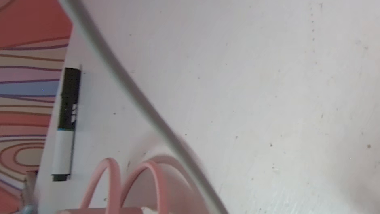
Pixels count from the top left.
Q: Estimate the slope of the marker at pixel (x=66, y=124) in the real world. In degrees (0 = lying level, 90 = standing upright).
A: 0°
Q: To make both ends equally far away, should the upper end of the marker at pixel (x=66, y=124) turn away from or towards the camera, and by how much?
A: Turn it towards the camera by 6°
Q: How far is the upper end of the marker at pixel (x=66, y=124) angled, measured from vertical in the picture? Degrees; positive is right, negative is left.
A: 6
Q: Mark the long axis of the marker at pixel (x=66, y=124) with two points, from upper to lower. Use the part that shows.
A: (x=71, y=67) and (x=60, y=181)
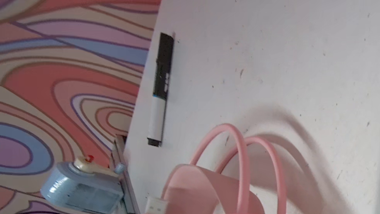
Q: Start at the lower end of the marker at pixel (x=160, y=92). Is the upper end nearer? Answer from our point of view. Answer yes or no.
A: No
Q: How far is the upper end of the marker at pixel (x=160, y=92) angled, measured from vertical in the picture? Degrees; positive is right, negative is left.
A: 7
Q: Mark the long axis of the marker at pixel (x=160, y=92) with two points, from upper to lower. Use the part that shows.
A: (x=167, y=34) and (x=154, y=146)
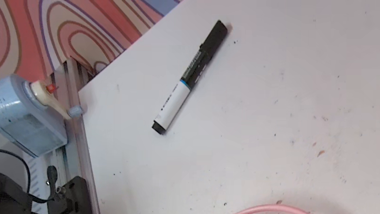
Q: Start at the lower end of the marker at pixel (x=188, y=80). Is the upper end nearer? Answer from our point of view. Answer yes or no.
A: No
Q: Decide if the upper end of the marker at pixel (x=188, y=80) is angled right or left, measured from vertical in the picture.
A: Right
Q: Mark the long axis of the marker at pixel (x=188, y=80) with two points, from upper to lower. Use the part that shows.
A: (x=223, y=24) and (x=156, y=131)
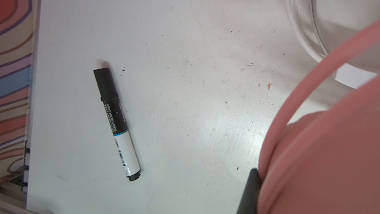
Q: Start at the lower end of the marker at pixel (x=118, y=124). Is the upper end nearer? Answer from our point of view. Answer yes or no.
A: Yes
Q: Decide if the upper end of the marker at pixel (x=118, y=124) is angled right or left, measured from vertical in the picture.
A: Left
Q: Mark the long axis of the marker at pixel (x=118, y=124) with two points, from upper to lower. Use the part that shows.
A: (x=101, y=68) and (x=135, y=179)
